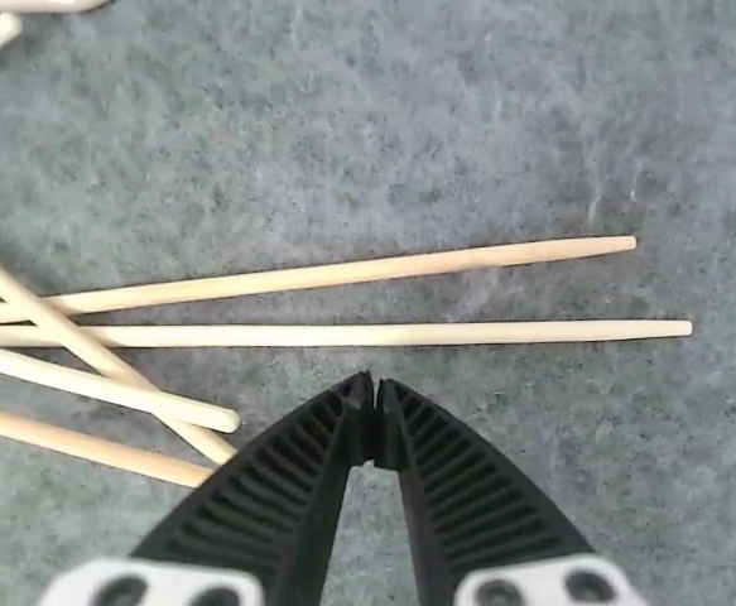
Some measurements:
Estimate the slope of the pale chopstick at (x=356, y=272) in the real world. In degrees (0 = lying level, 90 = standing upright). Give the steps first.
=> Ends: right (x=635, y=241); left (x=45, y=306)
Axis, left to right (right, down, forward): x=0.99, y=-0.11, z=-0.05
Up: x=-0.06, y=-0.03, z=-1.00
Result: 0°
